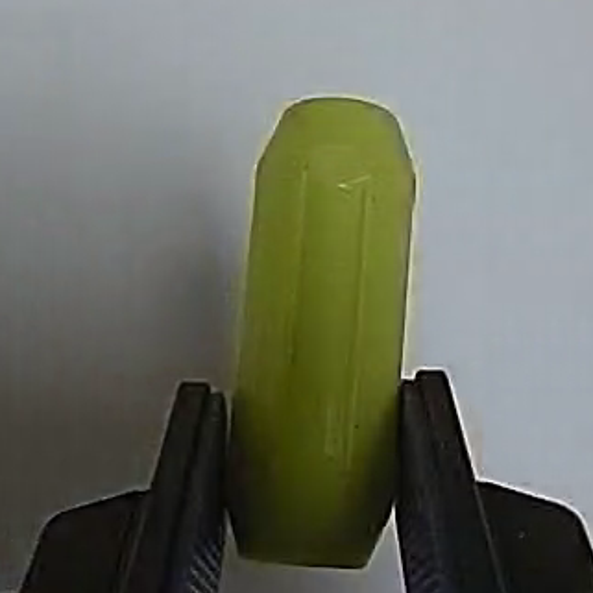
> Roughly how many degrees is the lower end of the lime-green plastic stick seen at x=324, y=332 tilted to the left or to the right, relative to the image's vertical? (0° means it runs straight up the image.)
4 degrees left.
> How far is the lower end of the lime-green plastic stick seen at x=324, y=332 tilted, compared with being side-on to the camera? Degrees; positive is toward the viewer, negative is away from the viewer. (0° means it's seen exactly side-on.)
-2
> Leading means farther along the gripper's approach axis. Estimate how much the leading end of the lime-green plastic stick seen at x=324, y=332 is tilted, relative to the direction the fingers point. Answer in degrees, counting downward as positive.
-68
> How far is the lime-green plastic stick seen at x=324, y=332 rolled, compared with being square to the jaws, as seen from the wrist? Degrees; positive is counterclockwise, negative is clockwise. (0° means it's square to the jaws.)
-4
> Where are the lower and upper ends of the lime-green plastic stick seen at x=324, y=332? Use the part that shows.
x=309, y=565 and x=340, y=98
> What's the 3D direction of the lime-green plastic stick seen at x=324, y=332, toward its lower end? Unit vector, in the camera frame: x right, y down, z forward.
x=-0.07, y=1.00, z=0.01
